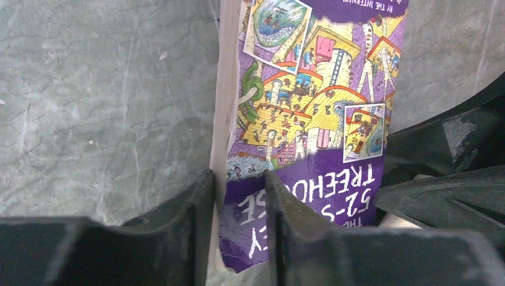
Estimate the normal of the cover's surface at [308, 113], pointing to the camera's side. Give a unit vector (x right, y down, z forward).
[0.44, 0.18, -0.88]
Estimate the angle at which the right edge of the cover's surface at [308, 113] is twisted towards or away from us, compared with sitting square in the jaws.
away from us by 26°
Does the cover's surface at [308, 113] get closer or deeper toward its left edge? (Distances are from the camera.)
closer
